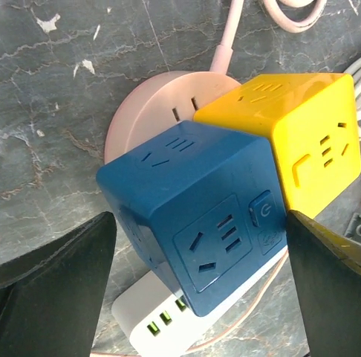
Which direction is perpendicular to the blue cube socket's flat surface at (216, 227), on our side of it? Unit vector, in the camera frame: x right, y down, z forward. x=0.47, y=0.23, z=-0.85
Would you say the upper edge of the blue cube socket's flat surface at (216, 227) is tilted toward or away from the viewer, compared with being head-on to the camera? Toward.
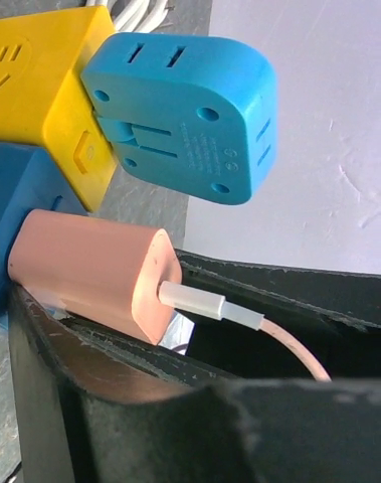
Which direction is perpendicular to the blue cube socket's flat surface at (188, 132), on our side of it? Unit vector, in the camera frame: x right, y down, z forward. x=-0.44, y=0.79, z=-0.42
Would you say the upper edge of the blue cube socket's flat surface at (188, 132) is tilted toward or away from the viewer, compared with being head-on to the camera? Toward.
